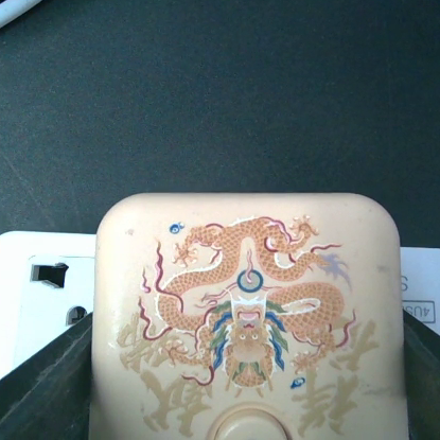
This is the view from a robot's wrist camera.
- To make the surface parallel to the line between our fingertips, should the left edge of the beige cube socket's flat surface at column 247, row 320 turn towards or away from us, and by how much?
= turn it 4° away from us
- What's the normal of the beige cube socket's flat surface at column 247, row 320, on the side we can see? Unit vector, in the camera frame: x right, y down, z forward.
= [0.01, -0.09, -1.00]
